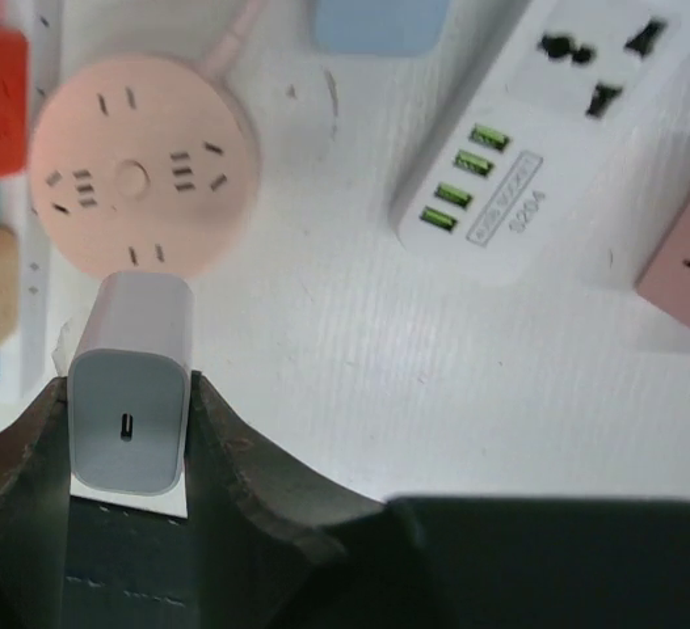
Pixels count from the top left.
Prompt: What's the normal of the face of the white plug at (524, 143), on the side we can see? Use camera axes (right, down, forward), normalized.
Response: (-0.01, 0.33, -0.94)

